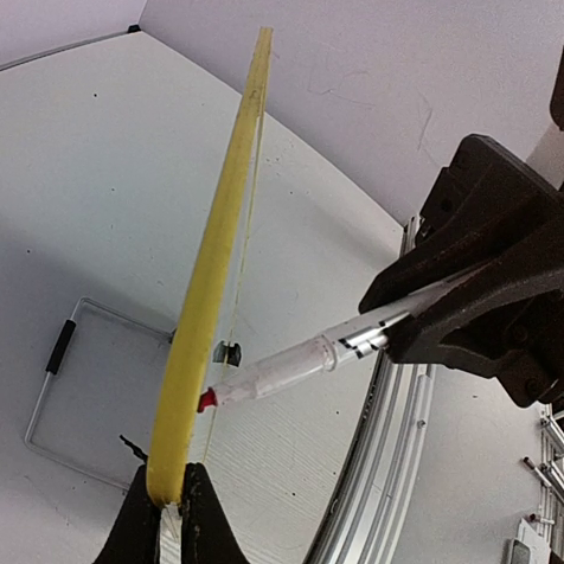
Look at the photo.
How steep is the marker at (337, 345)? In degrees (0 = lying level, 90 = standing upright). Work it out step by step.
Ends: right (472, 270); left (197, 408)
Axis, left to right (right, down, forward): [0.85, -0.33, 0.41]
Up: [0.54, -0.52, -0.66]
Result: 21 deg
